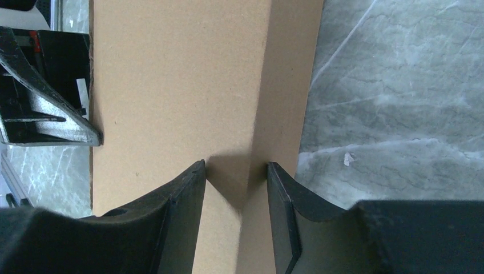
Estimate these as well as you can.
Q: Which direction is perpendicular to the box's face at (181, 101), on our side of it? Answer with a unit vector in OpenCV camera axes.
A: (-0.58, 0.07, -0.81)
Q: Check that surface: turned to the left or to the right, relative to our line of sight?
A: Left.
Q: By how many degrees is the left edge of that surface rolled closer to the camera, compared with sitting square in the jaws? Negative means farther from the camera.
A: -34
